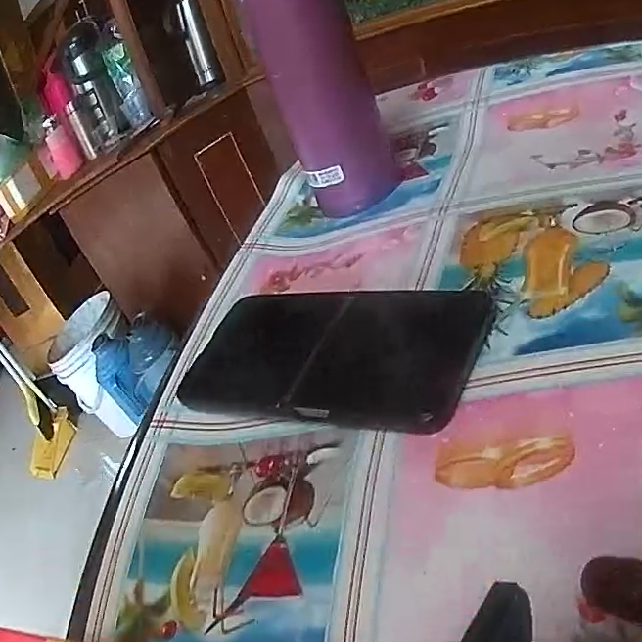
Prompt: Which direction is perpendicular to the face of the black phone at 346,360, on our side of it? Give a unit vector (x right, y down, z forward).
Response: [-0.43, -0.70, -0.57]

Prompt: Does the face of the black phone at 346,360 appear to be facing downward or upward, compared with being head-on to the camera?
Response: Upward

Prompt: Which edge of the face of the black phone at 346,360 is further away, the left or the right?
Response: The left edge

